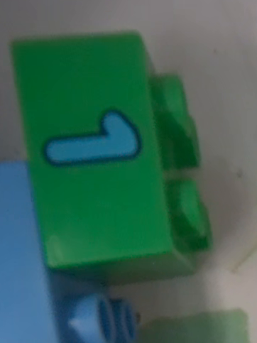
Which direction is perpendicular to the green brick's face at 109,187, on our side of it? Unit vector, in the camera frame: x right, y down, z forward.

[-0.19, -0.24, -0.95]

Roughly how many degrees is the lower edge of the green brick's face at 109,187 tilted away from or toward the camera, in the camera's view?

12° toward

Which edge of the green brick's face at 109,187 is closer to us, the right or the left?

right

